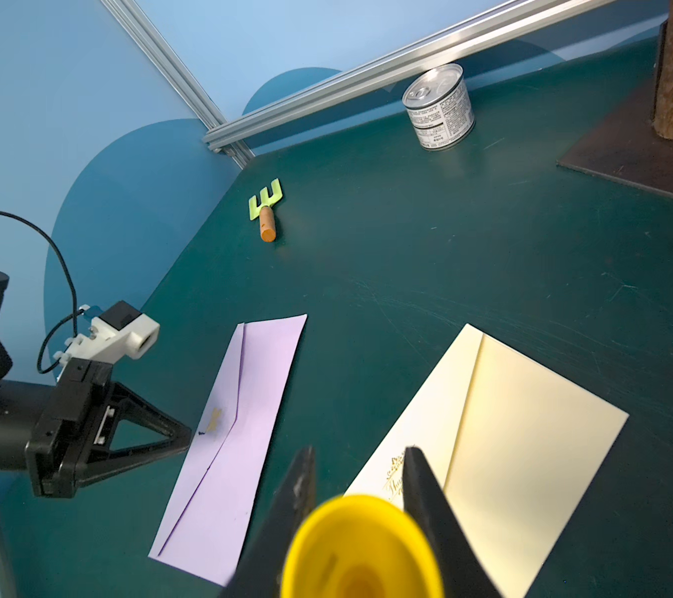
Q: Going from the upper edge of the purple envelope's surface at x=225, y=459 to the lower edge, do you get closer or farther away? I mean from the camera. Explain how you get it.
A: Normal (right, down, forward): x=-0.50, y=-0.56, z=-0.66
Result: closer
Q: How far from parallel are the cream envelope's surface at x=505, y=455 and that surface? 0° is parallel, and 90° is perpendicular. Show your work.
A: Normal (right, down, forward): x=-0.49, y=-0.57, z=-0.66
Other normal: x=-0.50, y=-0.56, z=-0.66
Result: 1 deg
